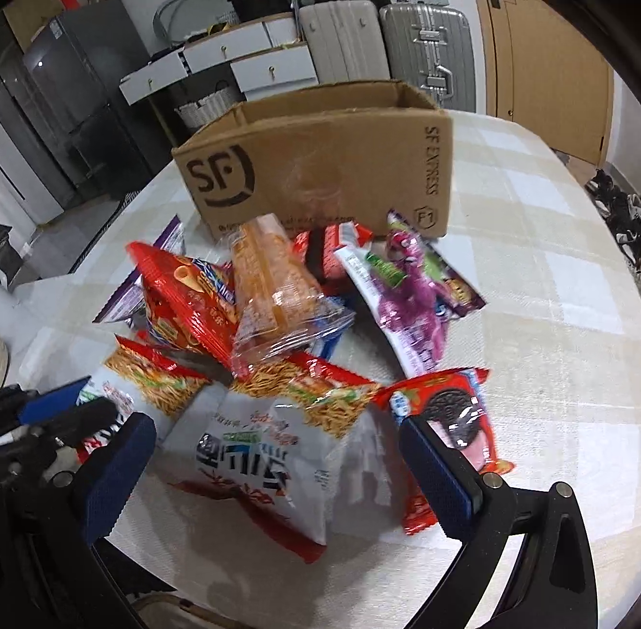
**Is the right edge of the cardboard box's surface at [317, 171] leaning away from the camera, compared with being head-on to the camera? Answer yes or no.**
no

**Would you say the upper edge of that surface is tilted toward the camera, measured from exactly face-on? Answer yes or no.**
yes

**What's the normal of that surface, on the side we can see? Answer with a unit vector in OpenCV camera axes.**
[-0.15, 0.79, -0.60]

